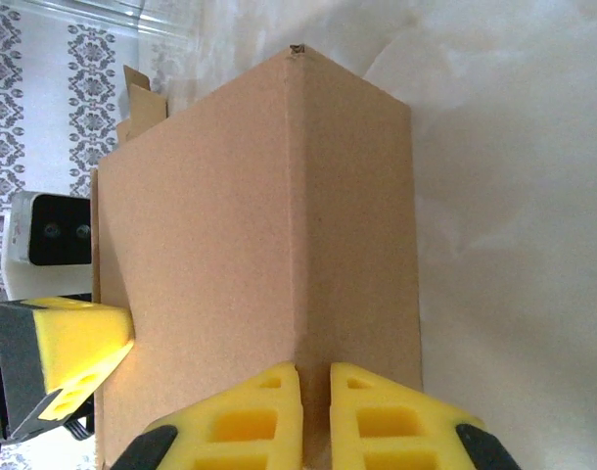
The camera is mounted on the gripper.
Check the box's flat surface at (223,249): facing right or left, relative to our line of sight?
left
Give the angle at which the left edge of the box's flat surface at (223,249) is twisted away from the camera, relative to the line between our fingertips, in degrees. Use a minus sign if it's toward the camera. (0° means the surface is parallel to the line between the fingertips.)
44
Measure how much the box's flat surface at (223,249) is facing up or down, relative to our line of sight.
3° down
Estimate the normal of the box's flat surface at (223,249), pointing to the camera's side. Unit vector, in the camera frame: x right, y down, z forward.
x=-0.72, y=0.01, z=-0.69
